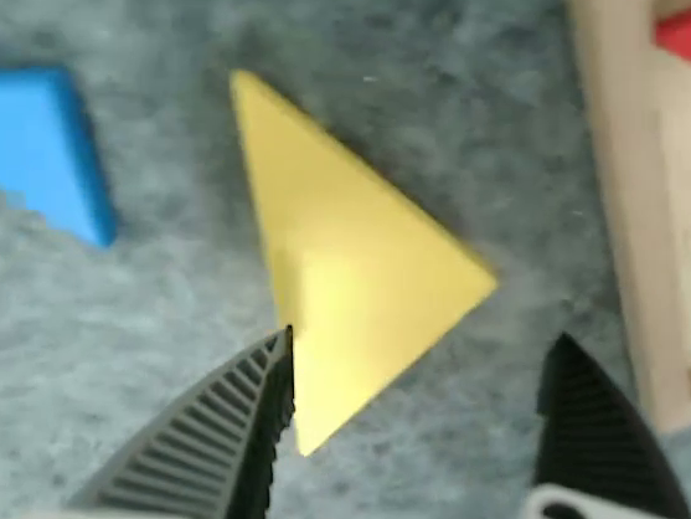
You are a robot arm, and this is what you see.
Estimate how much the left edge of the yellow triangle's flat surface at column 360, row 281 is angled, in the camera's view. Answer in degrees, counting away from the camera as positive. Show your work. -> Normal (right, down, forward): x=0.00, y=0.49, z=-0.87
Result: -2
